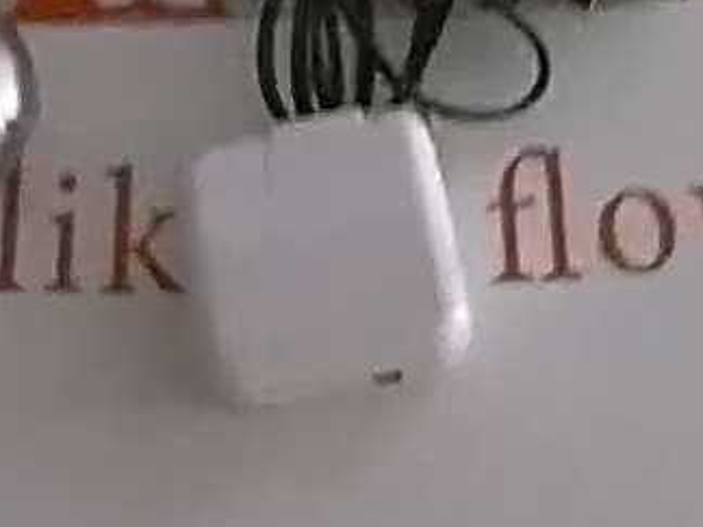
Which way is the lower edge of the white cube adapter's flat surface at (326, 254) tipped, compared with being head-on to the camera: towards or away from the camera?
towards
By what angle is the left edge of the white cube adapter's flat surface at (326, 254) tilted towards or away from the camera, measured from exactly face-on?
away by 3 degrees
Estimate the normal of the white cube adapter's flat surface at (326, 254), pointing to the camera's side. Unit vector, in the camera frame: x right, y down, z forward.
(-0.03, -0.22, -0.97)
